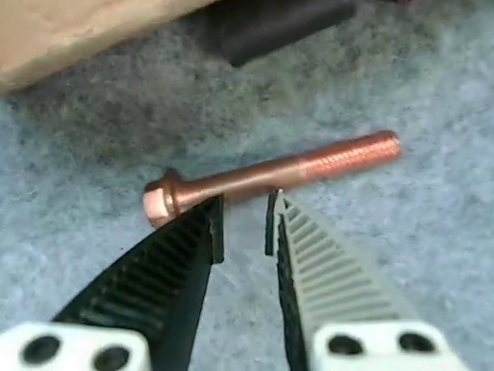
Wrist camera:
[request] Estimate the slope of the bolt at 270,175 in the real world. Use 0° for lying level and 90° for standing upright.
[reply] 0 deg.
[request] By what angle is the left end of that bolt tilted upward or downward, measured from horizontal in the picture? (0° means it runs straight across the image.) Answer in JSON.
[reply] {"direction": "down", "degrees": 13}
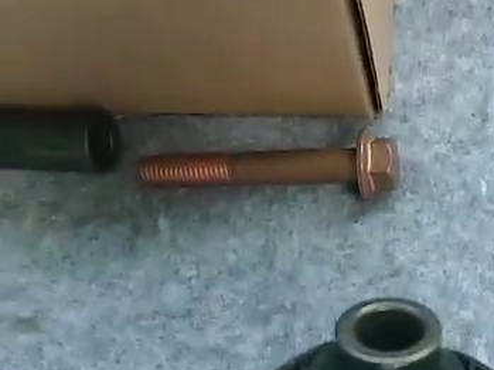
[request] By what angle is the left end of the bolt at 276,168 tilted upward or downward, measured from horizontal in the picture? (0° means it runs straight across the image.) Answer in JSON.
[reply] {"direction": "down", "degrees": 2}
